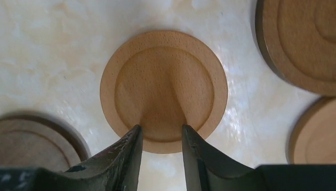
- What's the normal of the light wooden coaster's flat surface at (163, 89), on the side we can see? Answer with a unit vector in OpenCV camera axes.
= x=0.00, y=0.28, z=-0.96
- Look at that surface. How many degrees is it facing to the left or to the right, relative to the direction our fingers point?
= 1° to the left
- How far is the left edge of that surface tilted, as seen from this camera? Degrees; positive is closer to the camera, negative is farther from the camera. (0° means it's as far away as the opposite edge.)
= -1
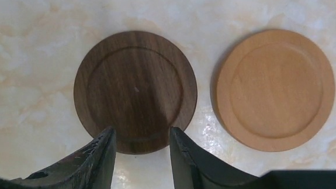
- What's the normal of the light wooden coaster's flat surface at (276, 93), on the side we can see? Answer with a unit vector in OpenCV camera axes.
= x=0.09, y=0.05, z=-0.99
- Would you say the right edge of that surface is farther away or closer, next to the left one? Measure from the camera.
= Farther away
